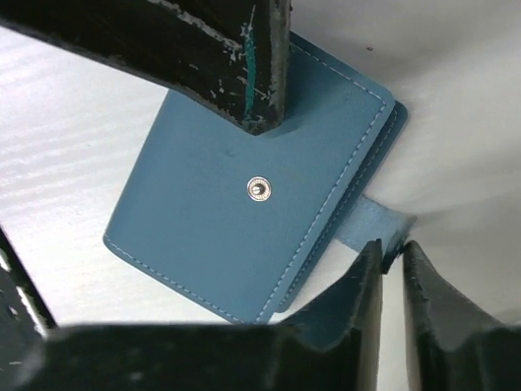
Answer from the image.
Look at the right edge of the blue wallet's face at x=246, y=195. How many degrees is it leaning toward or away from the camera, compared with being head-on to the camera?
22° toward

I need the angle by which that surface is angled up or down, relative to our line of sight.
14° down

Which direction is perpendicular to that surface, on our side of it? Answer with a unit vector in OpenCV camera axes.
(-0.34, 0.22, -0.91)

